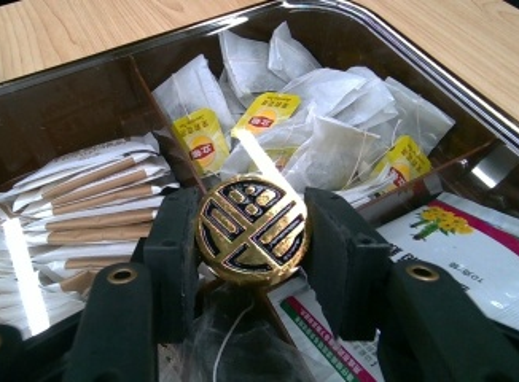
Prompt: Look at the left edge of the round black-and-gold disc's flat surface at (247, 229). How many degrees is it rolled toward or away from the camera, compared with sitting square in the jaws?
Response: away by 3°

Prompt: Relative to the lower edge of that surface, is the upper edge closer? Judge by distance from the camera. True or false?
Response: false

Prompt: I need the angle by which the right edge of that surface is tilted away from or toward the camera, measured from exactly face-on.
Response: away by 2°

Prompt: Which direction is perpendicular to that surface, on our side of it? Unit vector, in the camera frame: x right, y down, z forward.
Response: [0.05, -0.54, -0.84]

